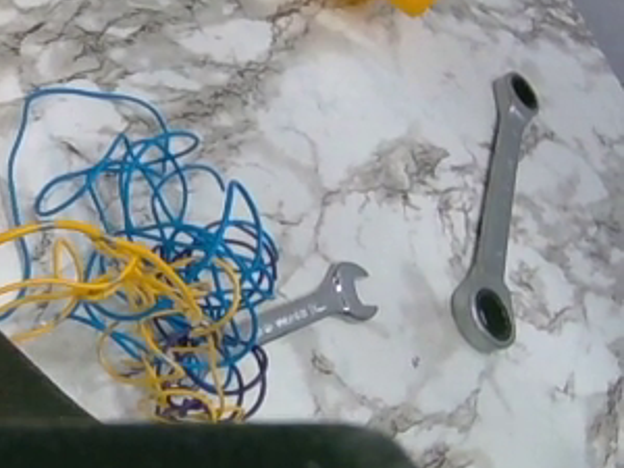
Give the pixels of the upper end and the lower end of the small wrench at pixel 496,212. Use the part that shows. 519,73 and 473,348
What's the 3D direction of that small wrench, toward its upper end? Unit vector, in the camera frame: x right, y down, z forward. x=0.24, y=-0.66, z=0.71
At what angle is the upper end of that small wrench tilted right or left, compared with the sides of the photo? 10° right
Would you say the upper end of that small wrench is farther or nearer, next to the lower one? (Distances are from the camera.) Farther
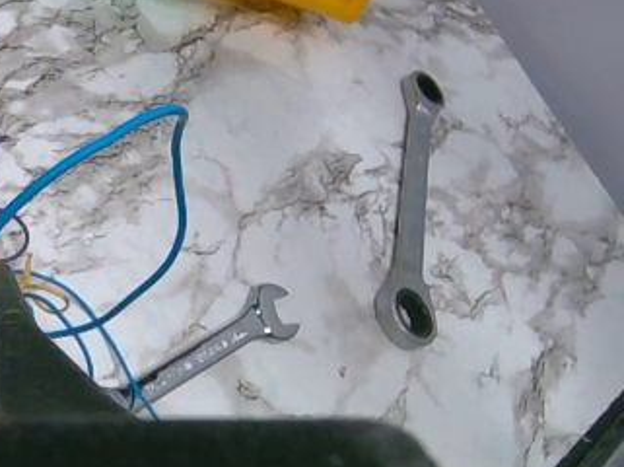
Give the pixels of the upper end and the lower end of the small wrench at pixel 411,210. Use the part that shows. 423,72 and 399,348
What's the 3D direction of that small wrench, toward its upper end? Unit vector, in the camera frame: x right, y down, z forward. x=0.14, y=-0.72, z=0.68
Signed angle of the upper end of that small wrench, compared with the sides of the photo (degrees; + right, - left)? 5
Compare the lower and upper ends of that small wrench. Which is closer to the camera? Lower
